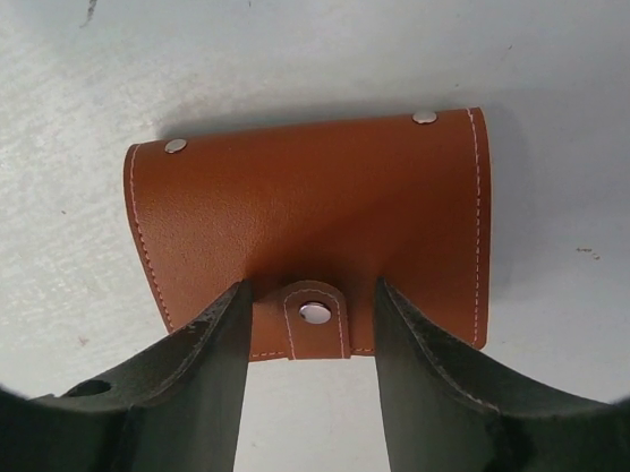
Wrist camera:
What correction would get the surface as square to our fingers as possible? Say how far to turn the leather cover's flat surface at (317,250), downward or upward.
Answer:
Turn it downward by 26 degrees.
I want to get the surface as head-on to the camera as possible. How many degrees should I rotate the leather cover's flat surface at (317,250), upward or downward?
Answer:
Turn it upward by 27 degrees.
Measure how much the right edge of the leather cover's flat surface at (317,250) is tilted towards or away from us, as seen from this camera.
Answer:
Towards us by 5 degrees.
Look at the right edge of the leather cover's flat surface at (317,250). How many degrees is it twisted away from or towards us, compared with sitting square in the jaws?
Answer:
Towards us by 5 degrees.
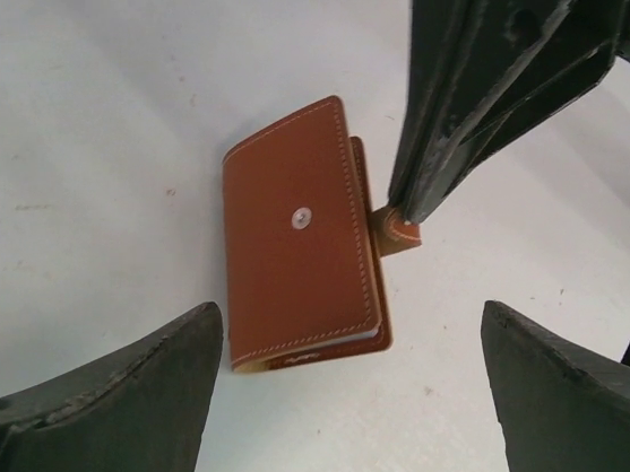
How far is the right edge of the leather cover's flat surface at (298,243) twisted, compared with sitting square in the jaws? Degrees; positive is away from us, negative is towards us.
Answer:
-30
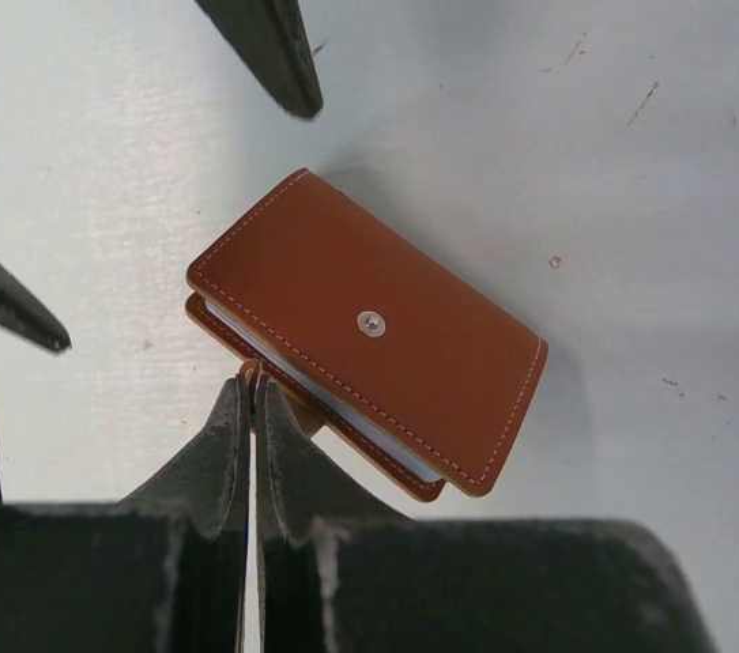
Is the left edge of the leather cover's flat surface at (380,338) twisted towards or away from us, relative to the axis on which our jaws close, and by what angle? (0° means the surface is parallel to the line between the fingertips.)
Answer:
Towards us by 14 degrees.
